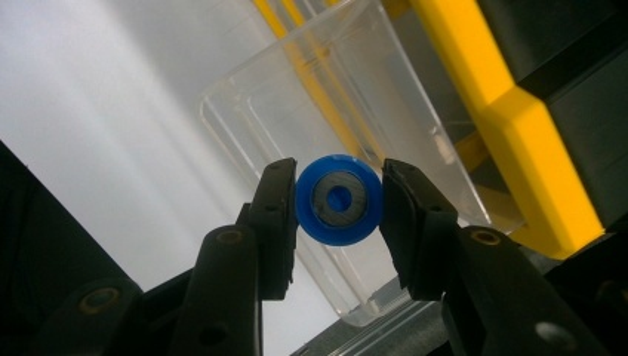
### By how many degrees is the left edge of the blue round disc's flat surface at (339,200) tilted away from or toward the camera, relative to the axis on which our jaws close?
2 degrees away.

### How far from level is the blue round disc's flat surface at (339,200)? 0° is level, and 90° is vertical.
14 degrees.

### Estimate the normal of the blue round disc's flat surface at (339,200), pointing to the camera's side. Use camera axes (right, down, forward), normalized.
(-0.02, 0.01, -1.00)

